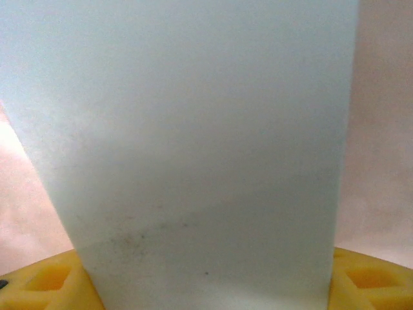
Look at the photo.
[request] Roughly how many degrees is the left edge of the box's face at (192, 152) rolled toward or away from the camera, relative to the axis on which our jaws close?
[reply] 1° away
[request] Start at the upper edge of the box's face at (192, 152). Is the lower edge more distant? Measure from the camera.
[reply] yep
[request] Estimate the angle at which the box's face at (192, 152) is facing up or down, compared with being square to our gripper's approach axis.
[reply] 3° up
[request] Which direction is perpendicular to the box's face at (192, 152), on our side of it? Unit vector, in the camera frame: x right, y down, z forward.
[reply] x=-0.02, y=0.37, z=-0.93
